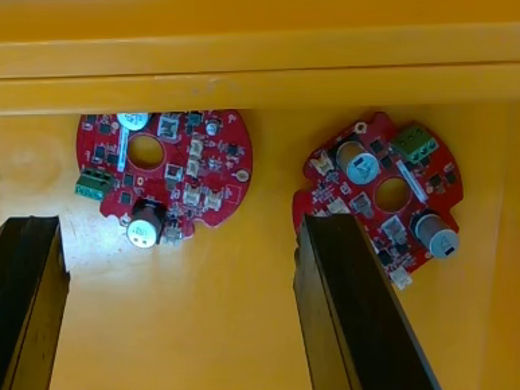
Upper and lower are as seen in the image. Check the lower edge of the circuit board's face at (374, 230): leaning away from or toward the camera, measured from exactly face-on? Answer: away
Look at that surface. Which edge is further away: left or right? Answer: right
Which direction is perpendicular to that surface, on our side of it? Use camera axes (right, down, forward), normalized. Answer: [0.24, 0.47, -0.85]
